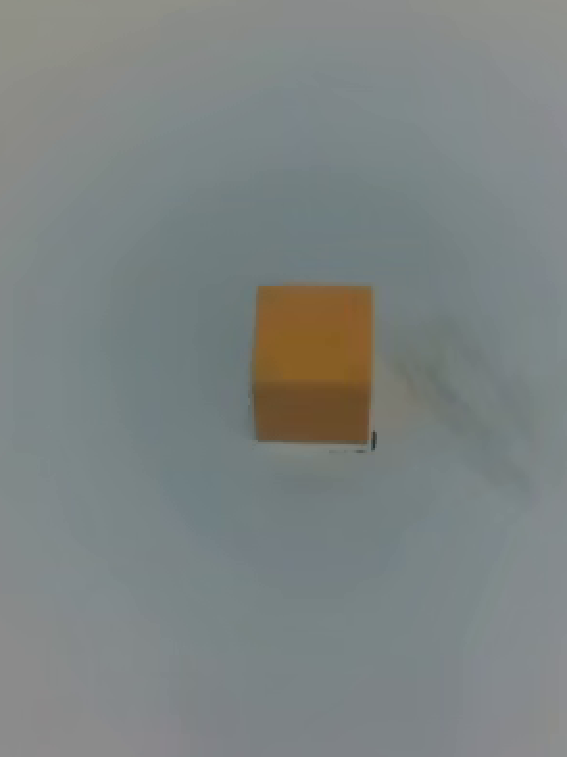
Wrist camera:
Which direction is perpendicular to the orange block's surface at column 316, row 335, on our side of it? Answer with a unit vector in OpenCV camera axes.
(-0.04, -0.48, -0.88)

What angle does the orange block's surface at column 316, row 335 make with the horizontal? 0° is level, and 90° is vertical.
2°

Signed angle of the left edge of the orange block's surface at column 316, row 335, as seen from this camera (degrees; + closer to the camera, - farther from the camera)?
-1

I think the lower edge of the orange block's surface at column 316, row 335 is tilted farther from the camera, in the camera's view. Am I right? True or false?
false

